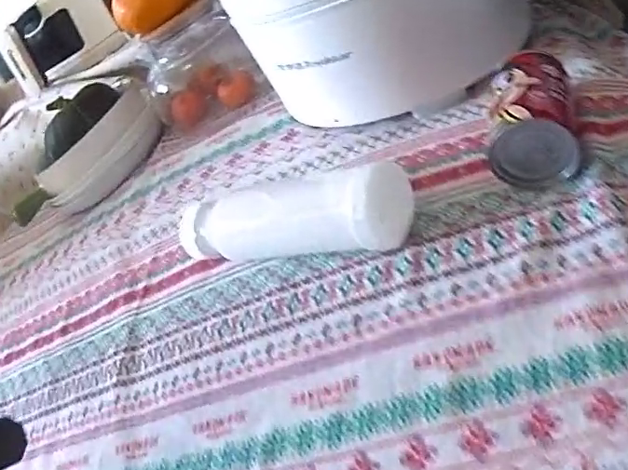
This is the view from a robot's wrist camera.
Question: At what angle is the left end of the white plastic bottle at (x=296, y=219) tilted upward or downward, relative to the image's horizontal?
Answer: downward by 9 degrees

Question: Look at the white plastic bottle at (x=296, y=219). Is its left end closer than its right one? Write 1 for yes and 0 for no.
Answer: 0

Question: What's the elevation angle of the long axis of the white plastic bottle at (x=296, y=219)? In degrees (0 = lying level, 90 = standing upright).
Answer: 3 degrees

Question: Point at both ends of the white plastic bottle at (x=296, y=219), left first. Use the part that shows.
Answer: (x=179, y=242) and (x=414, y=203)

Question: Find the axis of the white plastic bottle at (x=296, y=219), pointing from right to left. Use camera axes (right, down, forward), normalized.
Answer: x=-0.78, y=0.09, z=0.62

